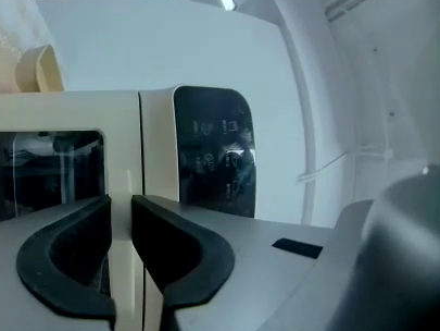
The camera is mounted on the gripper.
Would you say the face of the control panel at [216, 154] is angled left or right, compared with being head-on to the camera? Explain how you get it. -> Normal (right, down, forward): (0.63, 0.10, -0.77)
Result: Right
